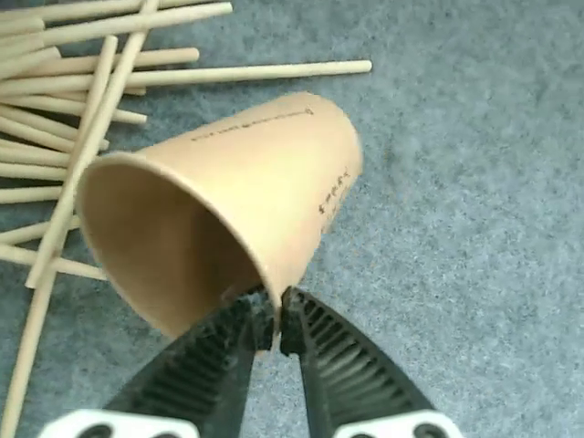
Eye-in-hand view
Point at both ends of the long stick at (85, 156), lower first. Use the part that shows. (29, 287) and (140, 29)
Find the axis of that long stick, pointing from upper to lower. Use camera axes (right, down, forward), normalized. (-0.28, 0.94, -0.21)
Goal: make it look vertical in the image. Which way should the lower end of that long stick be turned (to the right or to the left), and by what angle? turn it right by 23 deg
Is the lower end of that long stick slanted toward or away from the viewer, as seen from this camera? toward
